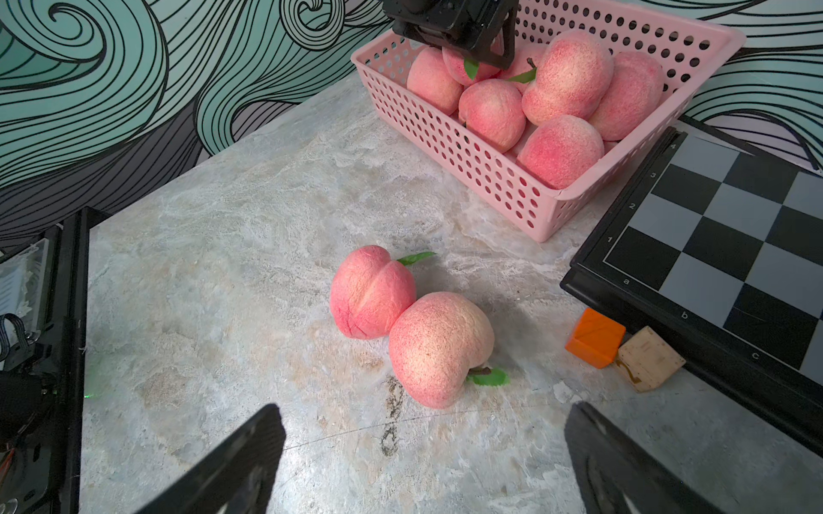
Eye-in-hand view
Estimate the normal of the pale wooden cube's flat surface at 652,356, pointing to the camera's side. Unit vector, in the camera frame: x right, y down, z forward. x=-0.22, y=-0.47, z=-0.86
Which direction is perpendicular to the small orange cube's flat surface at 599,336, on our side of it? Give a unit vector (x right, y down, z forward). x=-0.25, y=-0.50, z=-0.83
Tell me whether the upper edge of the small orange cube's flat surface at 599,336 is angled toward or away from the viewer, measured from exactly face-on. Away.
